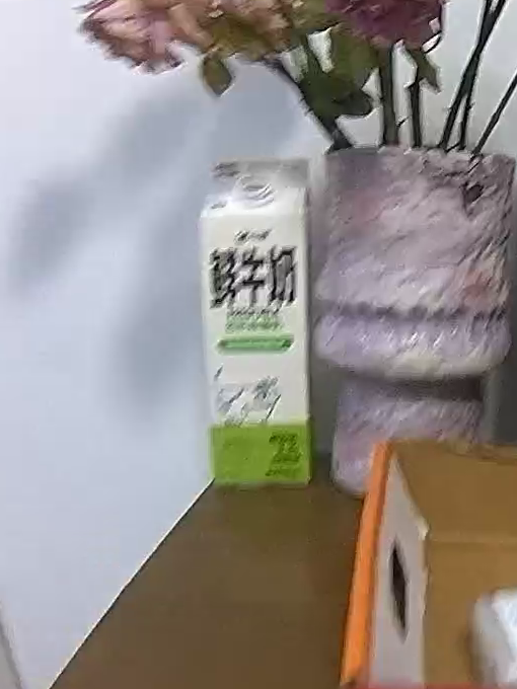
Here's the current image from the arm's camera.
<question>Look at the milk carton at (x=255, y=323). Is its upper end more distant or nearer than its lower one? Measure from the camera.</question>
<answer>nearer</answer>
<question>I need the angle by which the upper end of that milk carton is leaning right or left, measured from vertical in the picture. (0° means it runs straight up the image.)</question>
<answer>left by 3°</answer>
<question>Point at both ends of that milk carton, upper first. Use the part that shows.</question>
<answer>(x=250, y=161) and (x=266, y=487)</answer>
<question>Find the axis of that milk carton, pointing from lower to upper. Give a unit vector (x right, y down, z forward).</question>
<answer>[-0.07, -0.98, -0.21]</answer>
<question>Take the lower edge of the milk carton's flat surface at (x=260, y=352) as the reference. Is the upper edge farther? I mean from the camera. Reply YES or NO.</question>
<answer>NO</answer>
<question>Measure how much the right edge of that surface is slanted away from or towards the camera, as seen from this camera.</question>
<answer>towards the camera by 7°</answer>
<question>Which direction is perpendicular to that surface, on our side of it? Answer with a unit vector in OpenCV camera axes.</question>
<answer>[-0.12, 0.23, -0.97]</answer>
